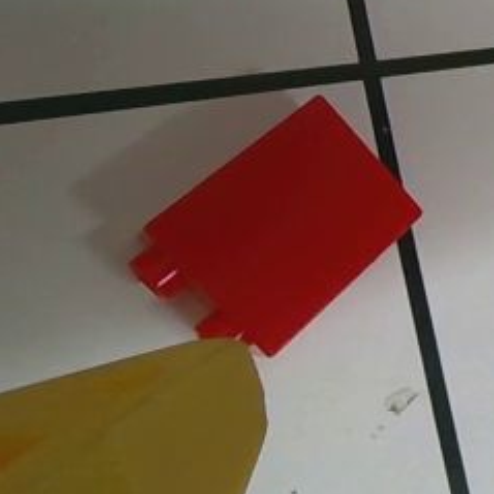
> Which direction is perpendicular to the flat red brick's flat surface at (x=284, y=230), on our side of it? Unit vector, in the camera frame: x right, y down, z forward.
[0.13, -0.08, -0.99]
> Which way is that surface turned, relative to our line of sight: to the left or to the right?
Right
